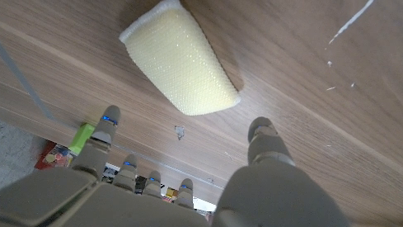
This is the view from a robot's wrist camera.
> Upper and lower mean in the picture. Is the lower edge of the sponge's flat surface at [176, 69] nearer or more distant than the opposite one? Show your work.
Normal (right, down, forward): x=-0.22, y=0.75, z=-0.62
Result: more distant
